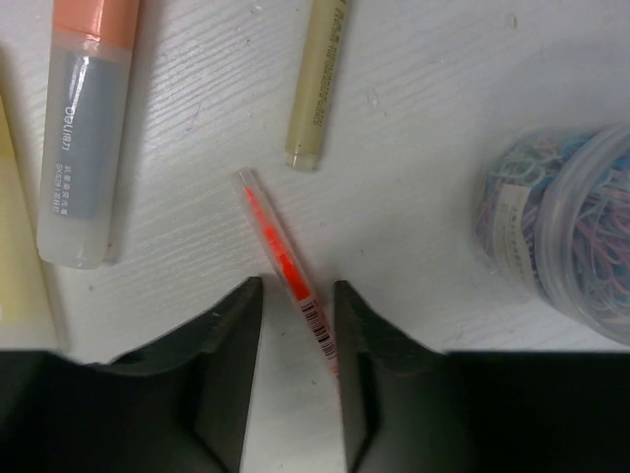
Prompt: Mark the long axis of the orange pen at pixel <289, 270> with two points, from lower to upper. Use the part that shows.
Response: <344, 371> and <236, 172>

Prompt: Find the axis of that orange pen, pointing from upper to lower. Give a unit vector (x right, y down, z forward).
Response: x=0.45, y=0.87, z=0.18

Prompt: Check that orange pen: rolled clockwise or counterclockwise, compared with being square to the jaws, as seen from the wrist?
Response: counterclockwise

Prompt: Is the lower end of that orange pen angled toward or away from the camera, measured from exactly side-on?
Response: away

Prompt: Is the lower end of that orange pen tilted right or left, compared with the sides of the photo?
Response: right

